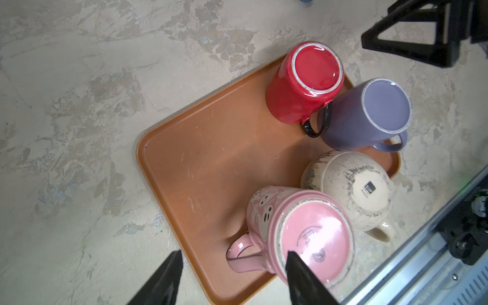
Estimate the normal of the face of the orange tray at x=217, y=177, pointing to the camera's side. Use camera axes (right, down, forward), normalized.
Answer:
x=0.15, y=-0.15, z=-0.98
